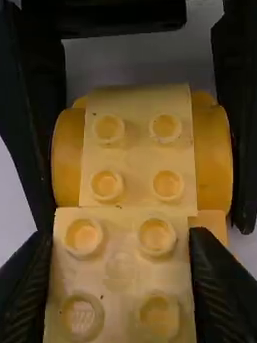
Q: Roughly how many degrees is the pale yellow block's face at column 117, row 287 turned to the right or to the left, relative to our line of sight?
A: Left by 4 degrees
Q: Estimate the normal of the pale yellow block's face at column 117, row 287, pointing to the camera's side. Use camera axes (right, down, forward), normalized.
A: (-0.04, -0.31, -0.95)
